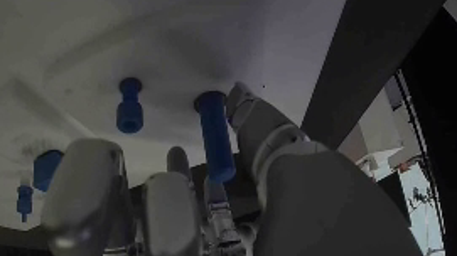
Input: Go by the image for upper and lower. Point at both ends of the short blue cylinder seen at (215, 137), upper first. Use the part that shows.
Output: (208, 92) and (223, 182)
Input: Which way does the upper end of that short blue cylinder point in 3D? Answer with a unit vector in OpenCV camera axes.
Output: x=-0.21, y=-0.84, z=0.51
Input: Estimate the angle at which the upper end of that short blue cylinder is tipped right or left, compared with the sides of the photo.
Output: Left by 10 deg.
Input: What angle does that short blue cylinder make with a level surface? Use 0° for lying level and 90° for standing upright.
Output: 84 deg.
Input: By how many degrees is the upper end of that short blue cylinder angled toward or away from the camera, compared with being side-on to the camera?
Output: Away by 30 deg.
